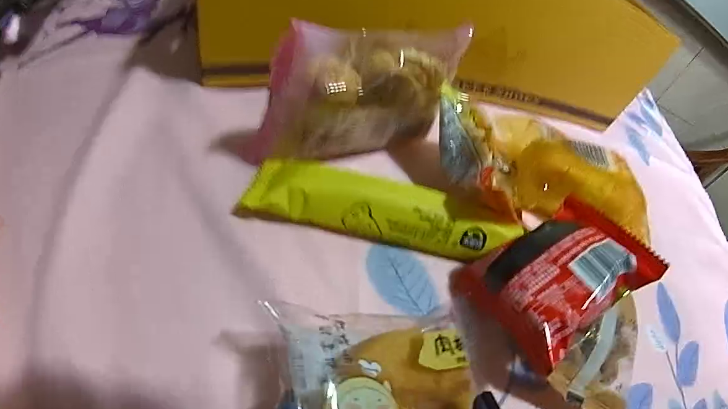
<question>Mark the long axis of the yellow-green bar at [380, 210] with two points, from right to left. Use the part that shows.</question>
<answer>[520, 247] and [239, 182]</answer>
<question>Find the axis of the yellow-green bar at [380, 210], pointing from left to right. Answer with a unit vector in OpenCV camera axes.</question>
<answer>(0.97, 0.22, 0.02)</answer>
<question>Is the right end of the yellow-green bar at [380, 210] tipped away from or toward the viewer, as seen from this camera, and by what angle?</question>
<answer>Away by 5°.</answer>
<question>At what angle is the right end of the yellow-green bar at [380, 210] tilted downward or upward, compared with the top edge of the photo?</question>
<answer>Down by 13°.</answer>
